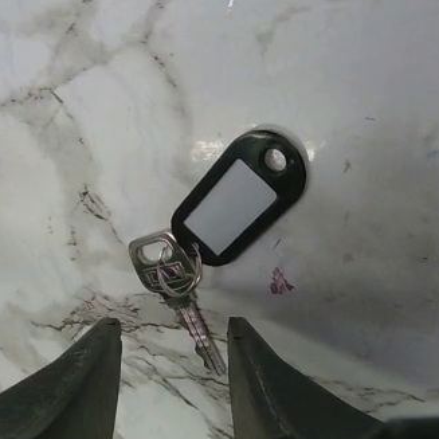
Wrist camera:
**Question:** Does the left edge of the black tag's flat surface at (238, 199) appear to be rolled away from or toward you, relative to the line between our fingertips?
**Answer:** away

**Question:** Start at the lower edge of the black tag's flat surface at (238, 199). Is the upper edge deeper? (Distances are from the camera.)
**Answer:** no

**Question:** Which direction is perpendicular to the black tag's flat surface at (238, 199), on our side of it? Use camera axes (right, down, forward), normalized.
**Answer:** (-0.47, 0.38, -0.79)

